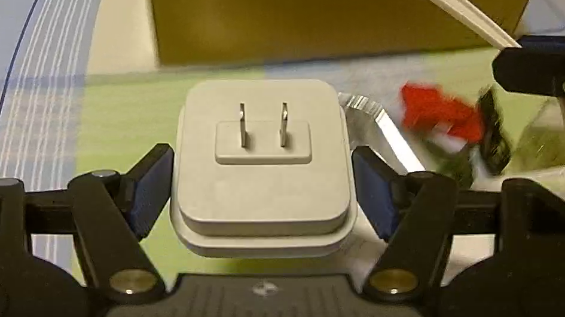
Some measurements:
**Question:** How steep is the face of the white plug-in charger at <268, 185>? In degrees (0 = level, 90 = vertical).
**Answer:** 6 degrees.

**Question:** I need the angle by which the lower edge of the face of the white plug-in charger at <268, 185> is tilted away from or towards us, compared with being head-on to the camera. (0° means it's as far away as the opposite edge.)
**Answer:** 26 degrees towards us.

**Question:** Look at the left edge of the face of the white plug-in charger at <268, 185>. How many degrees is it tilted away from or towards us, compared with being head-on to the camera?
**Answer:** 1 degree towards us.

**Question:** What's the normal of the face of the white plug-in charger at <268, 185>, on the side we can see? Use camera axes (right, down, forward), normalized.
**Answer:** [0.04, -0.49, -0.87]

